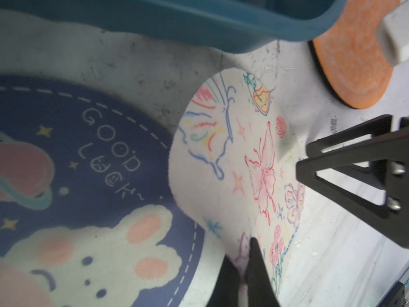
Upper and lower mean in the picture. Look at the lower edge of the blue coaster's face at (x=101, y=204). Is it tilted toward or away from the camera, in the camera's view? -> Away.
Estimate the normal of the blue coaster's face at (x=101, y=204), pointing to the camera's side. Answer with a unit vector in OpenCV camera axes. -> x=0.28, y=0.11, z=-0.95
